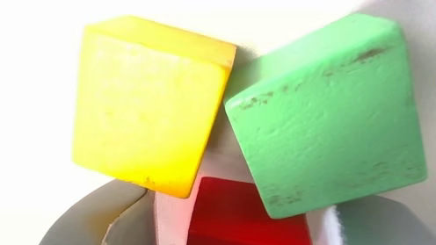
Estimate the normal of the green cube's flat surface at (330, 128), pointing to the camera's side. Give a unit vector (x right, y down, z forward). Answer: (-0.08, 0.28, -0.96)
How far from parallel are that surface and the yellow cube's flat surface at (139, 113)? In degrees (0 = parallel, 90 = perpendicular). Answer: 1 degree
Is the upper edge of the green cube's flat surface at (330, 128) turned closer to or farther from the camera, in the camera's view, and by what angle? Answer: closer by 18 degrees
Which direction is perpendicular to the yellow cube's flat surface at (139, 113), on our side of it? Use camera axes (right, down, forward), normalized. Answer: (-0.09, 0.29, -0.95)
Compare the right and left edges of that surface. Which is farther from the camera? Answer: left
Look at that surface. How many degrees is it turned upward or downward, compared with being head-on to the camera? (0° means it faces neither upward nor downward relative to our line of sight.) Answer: down by 16 degrees
